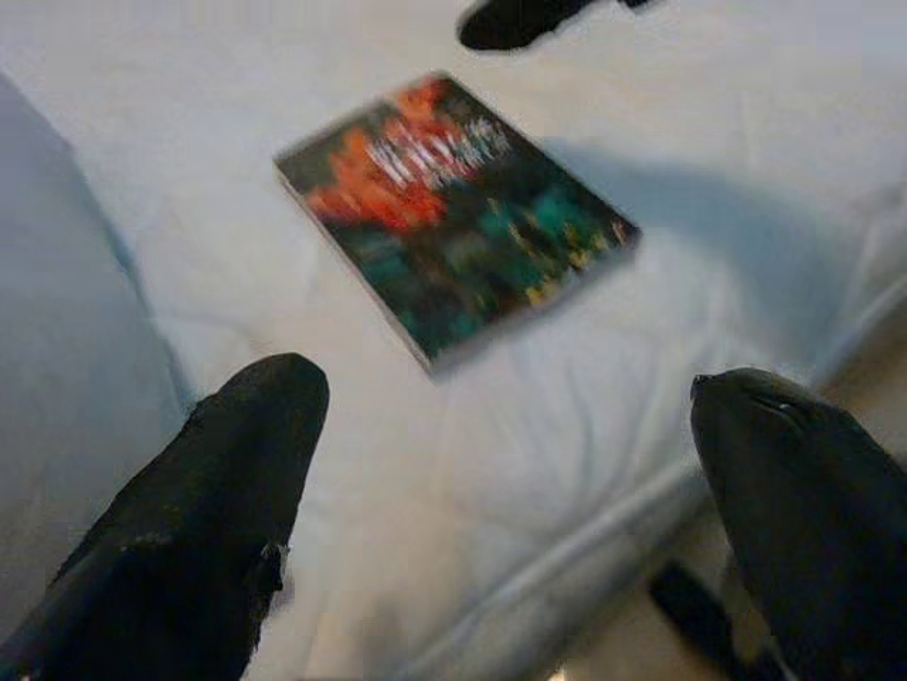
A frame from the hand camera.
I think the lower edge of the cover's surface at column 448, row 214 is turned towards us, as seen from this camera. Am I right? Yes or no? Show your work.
Normal (right, down, forward): (-0.09, -0.52, -0.85)
Result: Yes
